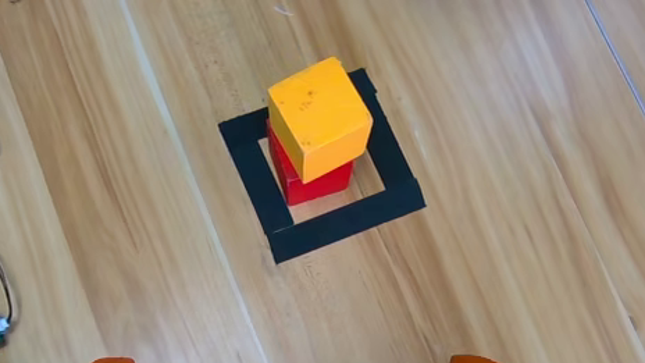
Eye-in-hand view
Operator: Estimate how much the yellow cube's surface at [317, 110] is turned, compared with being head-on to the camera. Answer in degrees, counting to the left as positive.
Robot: -2
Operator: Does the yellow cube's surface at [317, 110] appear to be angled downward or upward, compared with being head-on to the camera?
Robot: upward
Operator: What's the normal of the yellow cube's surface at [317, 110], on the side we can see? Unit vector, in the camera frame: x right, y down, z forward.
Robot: [0.05, -0.39, -0.92]
